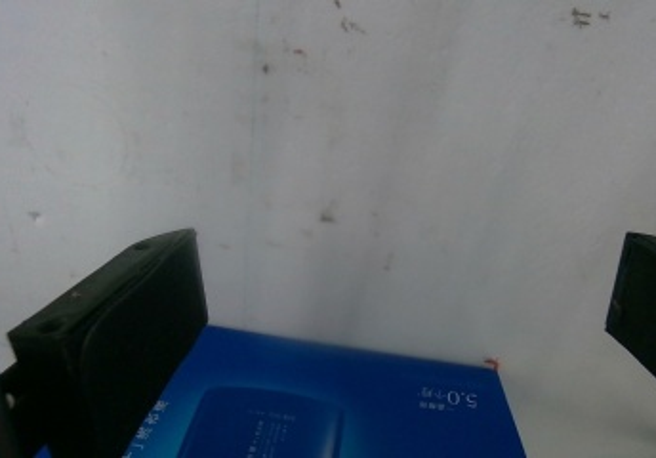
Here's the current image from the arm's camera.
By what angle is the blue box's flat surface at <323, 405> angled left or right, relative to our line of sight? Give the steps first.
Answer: Normal (right, down, forward): [0.12, -0.89, -0.43]
Result: 8° right
